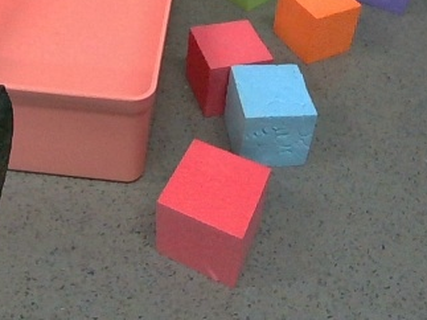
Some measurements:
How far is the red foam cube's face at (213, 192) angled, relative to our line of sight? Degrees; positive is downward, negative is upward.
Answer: -37
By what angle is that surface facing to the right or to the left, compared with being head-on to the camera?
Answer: 6 deg to the right
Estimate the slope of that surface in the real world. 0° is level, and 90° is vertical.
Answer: 1 deg
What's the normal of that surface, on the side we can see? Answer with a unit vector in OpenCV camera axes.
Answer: (0.08, -0.65, -0.76)
